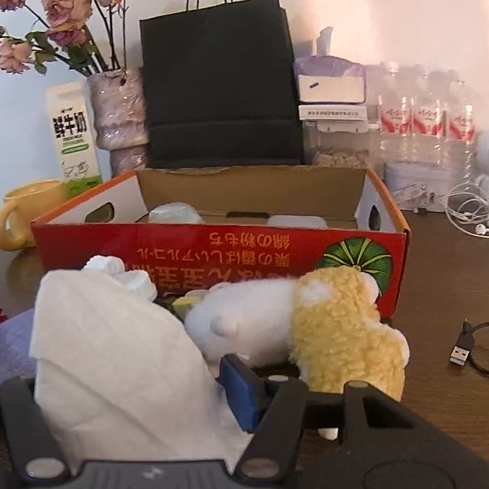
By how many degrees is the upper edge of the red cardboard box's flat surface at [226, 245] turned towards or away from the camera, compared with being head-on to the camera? 25 degrees towards
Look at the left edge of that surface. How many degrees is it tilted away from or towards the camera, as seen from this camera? 15 degrees away
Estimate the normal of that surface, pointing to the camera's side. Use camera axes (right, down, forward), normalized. [-0.20, 0.41, -0.89]
